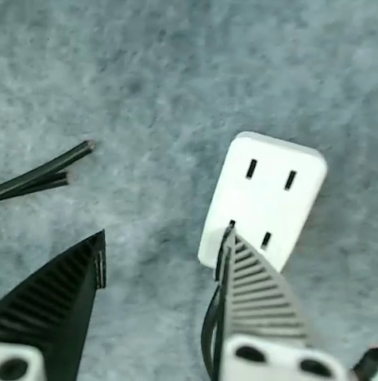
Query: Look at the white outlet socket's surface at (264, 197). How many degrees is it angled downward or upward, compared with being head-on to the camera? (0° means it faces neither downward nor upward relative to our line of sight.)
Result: 19° down
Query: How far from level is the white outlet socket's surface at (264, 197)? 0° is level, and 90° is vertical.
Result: 14°
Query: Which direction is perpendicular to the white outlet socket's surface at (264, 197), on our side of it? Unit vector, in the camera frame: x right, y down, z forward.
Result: (-0.17, 0.30, -0.94)
